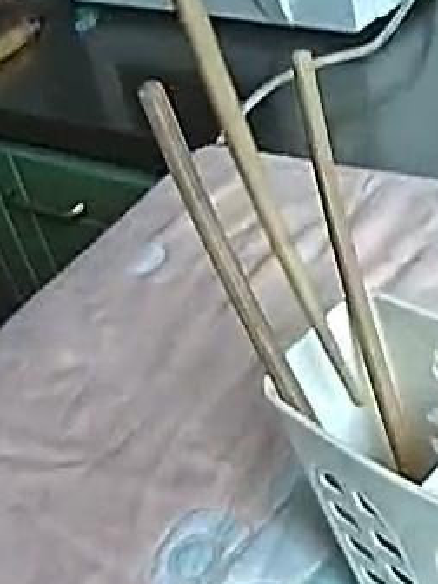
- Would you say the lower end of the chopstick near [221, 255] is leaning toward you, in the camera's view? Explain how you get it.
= Ends: lower [308, 426]; upper [145, 81]
Axis, upper to lower (right, down, forward): (0.40, 0.77, 0.50)
Result: No
